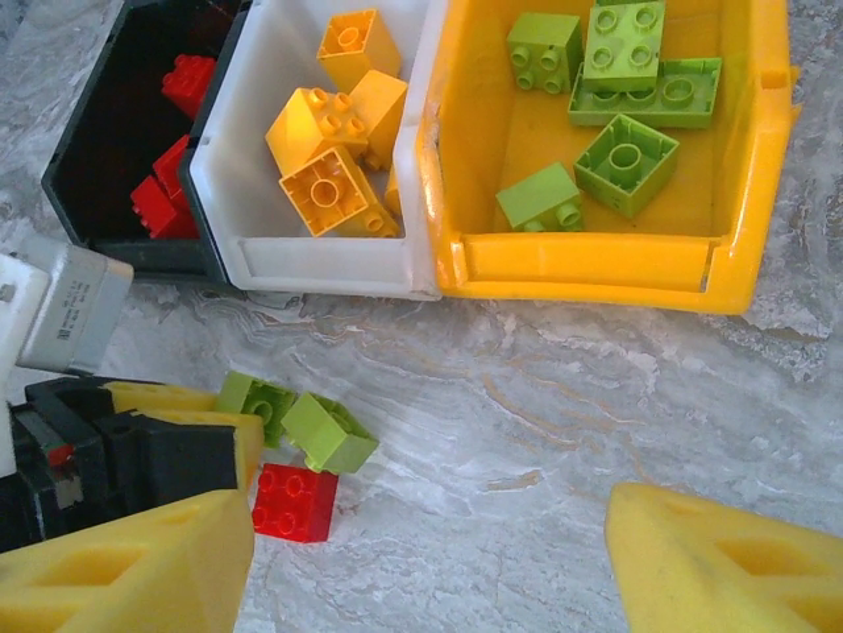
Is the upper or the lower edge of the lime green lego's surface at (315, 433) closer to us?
Lower.
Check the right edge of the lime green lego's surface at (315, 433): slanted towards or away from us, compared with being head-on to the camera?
Towards.
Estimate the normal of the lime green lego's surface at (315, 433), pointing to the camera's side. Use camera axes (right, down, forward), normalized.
x=-0.36, y=-0.33, z=-0.87
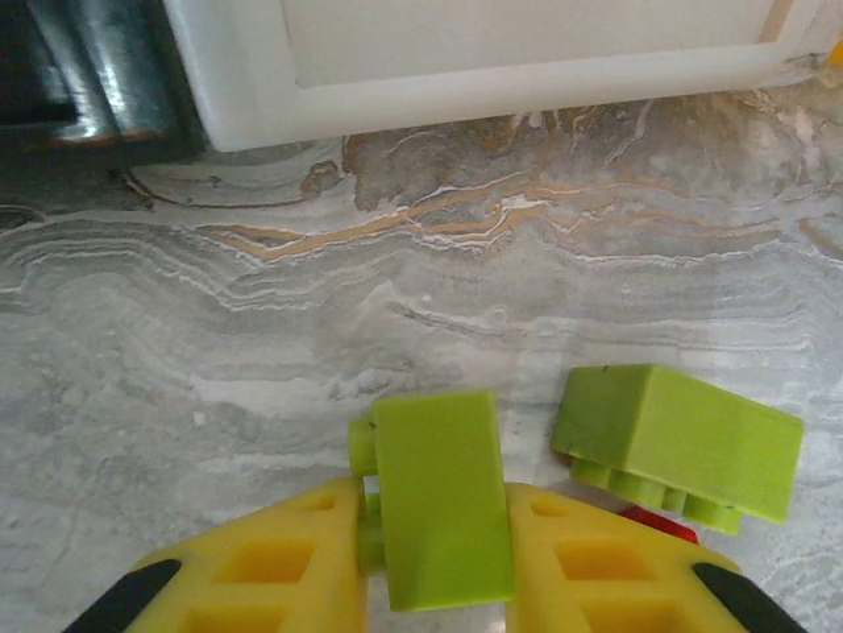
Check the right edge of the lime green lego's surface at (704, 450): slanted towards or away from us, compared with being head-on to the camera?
Away.
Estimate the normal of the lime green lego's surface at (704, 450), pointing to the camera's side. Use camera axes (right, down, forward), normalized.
x=0.16, y=-0.11, z=-0.98
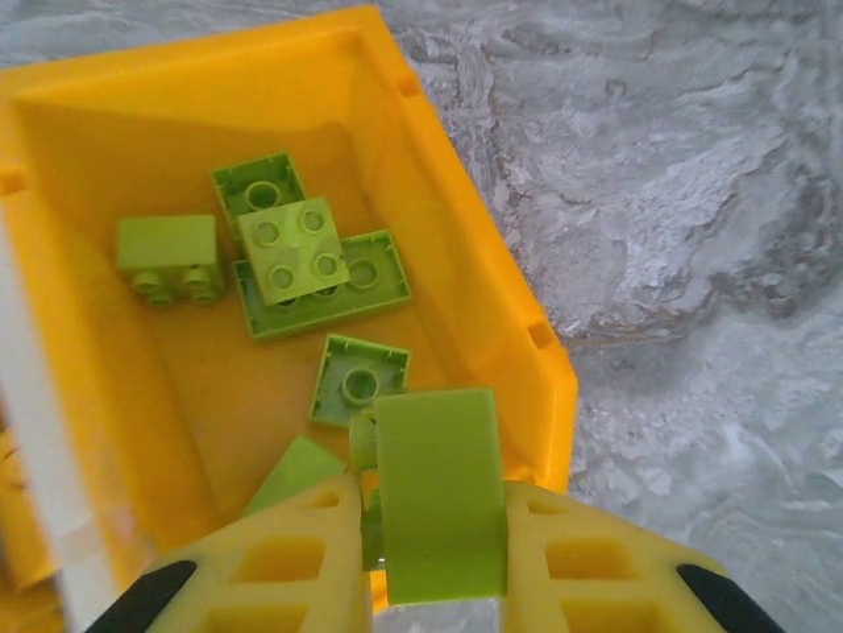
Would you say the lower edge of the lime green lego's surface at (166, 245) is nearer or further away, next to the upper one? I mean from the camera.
Nearer.
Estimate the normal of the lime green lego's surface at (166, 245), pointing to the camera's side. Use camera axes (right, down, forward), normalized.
x=0.20, y=-0.31, z=-0.93
